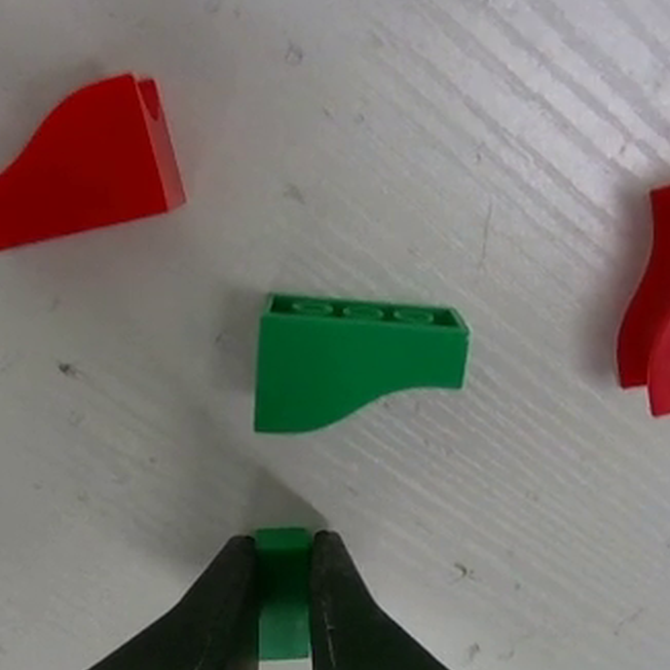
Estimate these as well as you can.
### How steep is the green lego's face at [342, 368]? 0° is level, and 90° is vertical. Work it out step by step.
Normal (right, down, forward): [0.00, 0.27, -0.96]
Up: [0.02, 0.25, -0.97]
Result: 1 deg

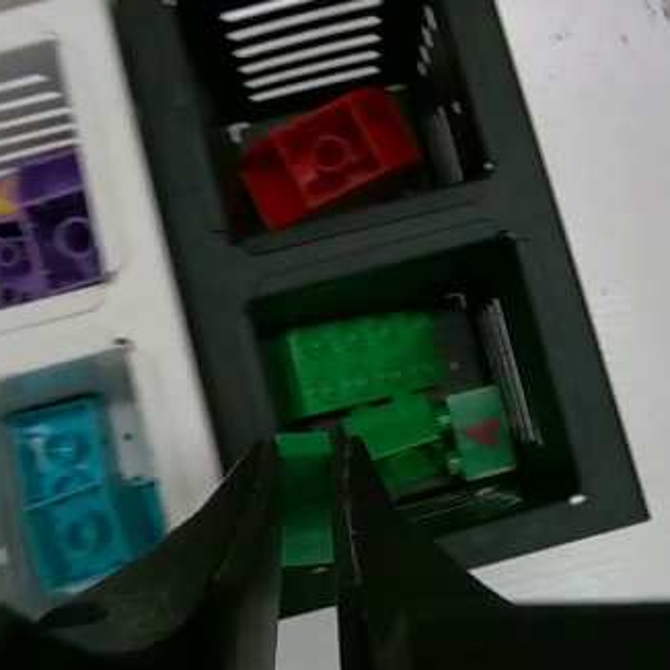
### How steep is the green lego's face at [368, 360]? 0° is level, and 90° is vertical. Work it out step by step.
Normal (right, down, forward): [0.43, -0.24, -0.87]
Up: [-0.03, -0.11, -0.99]
Result: 28 deg

